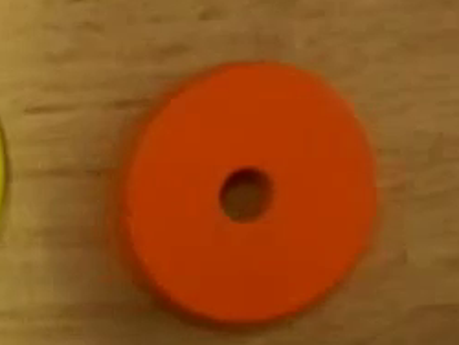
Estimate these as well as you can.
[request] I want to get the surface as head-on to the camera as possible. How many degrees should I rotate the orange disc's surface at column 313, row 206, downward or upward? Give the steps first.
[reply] Normal (right, down, forward): x=0.19, y=0.02, z=-0.98
Result: Turn it upward by 3 deg
